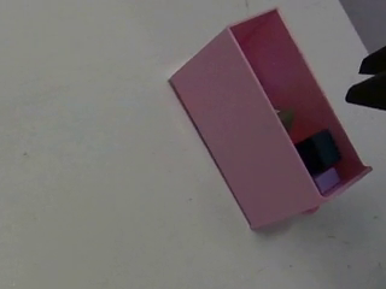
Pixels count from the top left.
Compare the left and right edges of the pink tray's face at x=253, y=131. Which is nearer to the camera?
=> The right edge.
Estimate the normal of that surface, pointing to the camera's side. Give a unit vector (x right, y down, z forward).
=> (-0.58, 0.31, -0.75)
